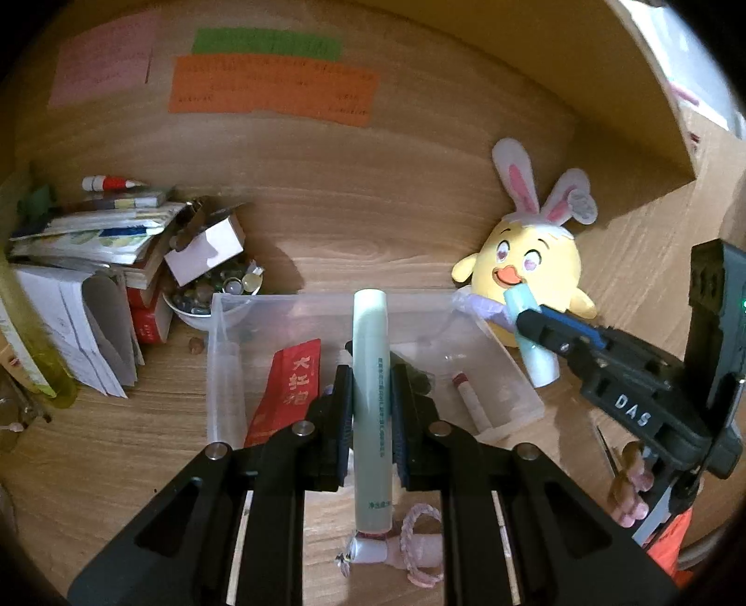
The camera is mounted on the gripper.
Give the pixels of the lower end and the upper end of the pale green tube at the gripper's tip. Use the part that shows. (x=374, y=534) and (x=370, y=289)
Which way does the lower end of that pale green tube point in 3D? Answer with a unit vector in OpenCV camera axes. (0.01, 0.94, -0.35)
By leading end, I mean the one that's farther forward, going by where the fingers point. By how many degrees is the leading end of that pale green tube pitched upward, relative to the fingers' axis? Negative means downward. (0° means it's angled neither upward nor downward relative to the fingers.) 54
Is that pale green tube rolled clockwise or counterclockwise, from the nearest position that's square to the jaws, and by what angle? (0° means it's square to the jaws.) 1° CCW.
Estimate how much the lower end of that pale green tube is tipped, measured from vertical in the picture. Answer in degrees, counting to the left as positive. -1
